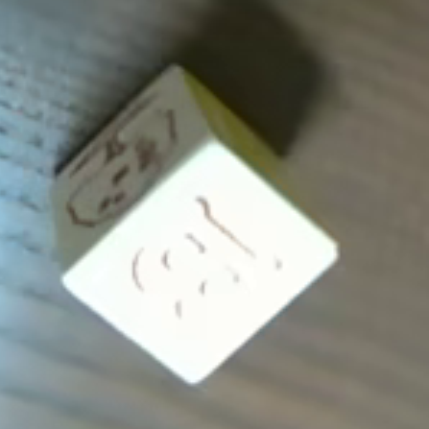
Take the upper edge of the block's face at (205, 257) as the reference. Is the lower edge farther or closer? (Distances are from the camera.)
farther

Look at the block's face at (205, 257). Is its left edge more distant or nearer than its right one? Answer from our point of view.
nearer

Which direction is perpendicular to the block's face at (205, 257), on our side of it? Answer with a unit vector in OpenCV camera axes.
(0.15, 0.47, -0.87)

